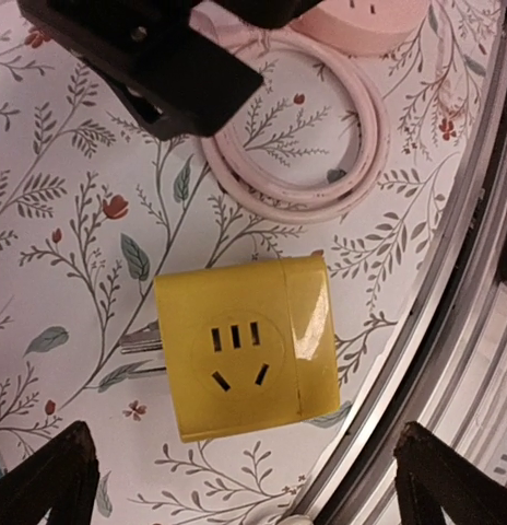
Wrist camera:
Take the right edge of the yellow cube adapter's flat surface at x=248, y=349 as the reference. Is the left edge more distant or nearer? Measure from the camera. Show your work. Normal (right, down, forward): (0.19, -0.01, -0.98)
Result: Nearer.
